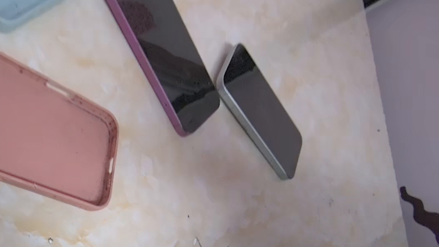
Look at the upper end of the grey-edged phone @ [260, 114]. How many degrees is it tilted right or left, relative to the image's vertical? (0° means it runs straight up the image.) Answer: left by 32°
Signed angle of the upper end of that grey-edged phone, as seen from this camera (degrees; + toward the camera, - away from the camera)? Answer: 25
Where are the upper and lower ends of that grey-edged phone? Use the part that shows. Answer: [224, 54] and [298, 175]
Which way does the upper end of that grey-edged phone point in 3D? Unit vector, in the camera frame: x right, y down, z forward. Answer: x=-0.53, y=-0.77, z=-0.37
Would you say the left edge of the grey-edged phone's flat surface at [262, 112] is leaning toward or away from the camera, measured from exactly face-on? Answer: toward the camera
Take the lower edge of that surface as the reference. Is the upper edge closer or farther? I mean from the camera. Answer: farther
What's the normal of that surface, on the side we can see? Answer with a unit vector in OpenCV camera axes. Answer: x=0.81, y=-0.32, z=-0.49
